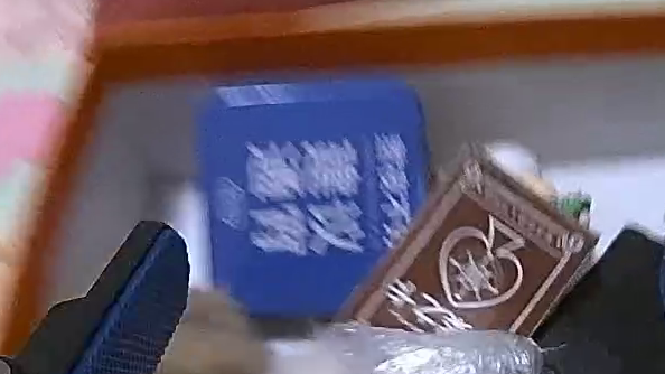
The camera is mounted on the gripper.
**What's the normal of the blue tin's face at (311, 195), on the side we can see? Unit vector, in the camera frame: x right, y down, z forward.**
x=-0.16, y=0.01, z=-0.99

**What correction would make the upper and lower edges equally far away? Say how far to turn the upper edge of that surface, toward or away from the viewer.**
turn it 2 degrees away from the viewer

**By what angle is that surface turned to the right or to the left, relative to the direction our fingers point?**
3 degrees left

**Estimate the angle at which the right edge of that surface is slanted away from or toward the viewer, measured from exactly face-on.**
11 degrees toward

